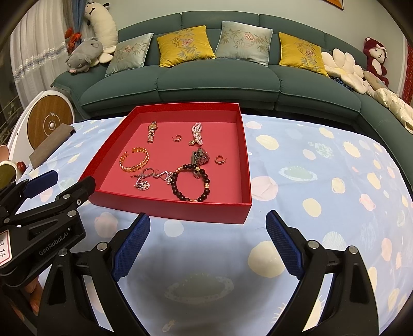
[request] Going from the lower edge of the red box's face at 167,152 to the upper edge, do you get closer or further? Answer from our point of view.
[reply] Further
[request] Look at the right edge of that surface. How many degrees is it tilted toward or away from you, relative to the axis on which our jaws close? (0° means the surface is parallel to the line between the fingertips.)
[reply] Toward me by 2 degrees
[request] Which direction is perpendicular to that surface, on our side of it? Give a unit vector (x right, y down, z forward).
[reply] x=-0.04, y=-0.68, z=-0.73
